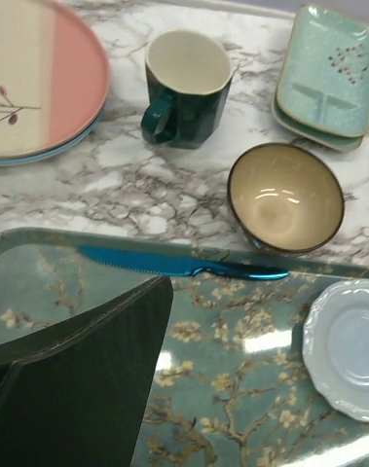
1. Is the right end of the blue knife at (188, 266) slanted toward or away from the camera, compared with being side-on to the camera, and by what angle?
away by 2°
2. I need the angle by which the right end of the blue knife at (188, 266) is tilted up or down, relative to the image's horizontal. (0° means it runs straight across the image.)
down by 6°
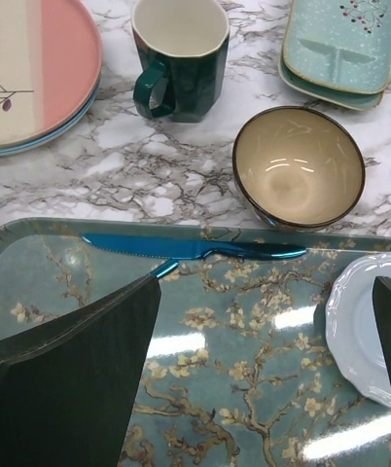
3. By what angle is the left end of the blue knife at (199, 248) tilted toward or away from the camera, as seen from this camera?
away by 1°
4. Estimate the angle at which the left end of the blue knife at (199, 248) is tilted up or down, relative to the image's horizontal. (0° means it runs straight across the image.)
up by 2°
